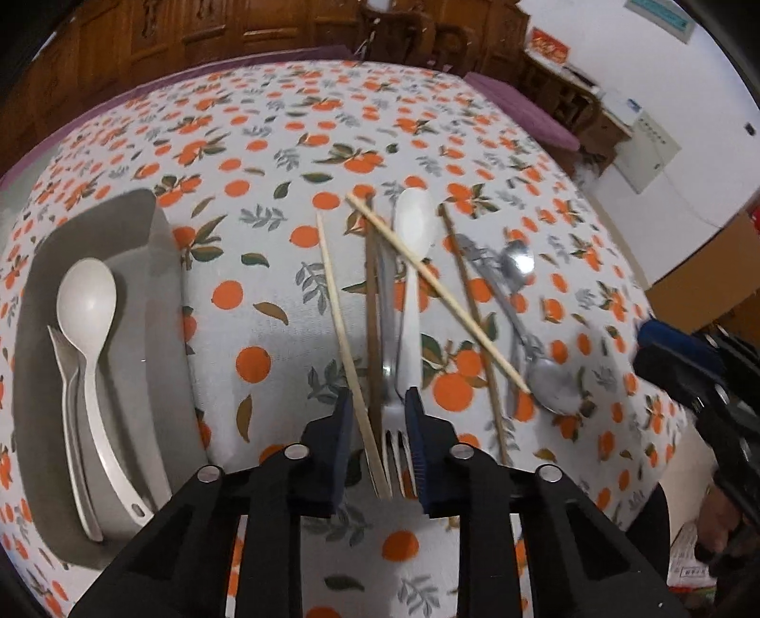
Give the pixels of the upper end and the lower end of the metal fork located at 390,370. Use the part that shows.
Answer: 383,242 and 396,497
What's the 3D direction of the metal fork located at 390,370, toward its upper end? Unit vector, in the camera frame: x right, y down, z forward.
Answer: x=-0.04, y=-0.88, z=0.48
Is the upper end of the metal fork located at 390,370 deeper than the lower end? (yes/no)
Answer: yes
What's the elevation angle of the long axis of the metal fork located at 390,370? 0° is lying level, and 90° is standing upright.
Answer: 2°
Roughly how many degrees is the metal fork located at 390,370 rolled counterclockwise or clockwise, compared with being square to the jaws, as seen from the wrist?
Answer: 3° counterclockwise
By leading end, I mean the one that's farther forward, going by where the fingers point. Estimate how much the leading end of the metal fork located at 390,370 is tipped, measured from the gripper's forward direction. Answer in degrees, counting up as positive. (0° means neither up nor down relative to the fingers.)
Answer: 49
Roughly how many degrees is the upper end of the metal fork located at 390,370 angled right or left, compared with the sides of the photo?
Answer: 3° left
